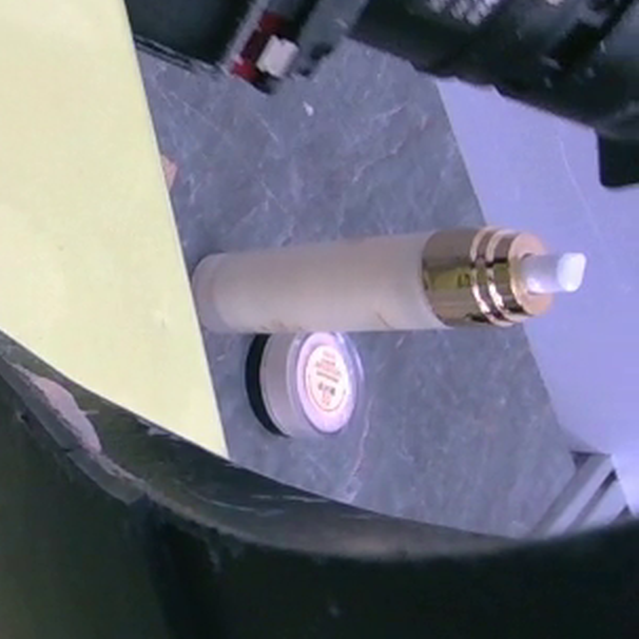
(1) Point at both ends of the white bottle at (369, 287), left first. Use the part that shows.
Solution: (193, 298) and (585, 273)
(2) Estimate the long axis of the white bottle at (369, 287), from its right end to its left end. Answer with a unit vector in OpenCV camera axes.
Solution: x=-0.87, y=0.06, z=0.49
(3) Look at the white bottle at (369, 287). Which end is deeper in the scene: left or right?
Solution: the left end
